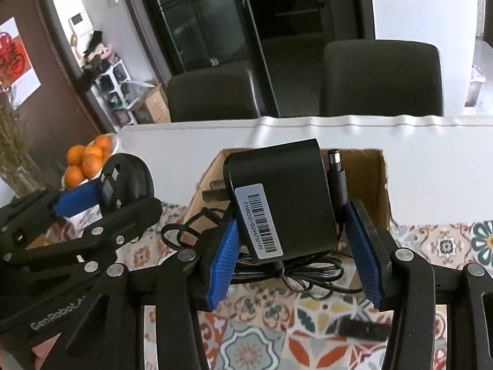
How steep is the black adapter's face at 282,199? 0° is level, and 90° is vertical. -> 41 degrees
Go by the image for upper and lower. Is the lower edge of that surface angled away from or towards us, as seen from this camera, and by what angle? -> Away from us by 4 degrees
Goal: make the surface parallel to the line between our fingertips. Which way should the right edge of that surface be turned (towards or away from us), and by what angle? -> 0 degrees
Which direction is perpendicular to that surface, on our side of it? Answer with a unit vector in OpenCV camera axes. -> [-0.18, 0.01, -0.98]
